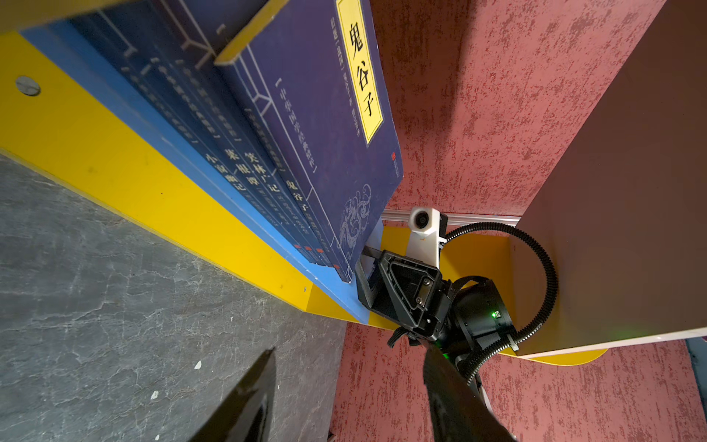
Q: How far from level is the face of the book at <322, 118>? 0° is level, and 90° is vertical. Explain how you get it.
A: Normal (right, down, forward): x=0.84, y=0.28, z=-0.46
Up: x=0.95, y=0.07, z=-0.29
Result: 17°.
